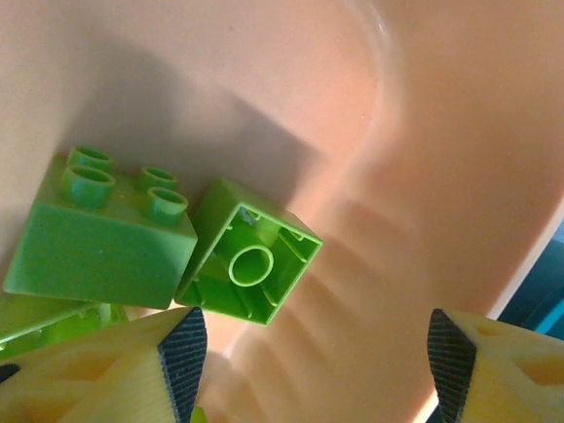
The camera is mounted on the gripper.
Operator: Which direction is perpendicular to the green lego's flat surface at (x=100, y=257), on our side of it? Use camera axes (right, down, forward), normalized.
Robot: x=0.36, y=0.34, z=-0.87
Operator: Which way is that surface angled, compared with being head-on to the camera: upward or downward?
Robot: Down.
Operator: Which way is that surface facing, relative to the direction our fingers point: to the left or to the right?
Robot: Right.
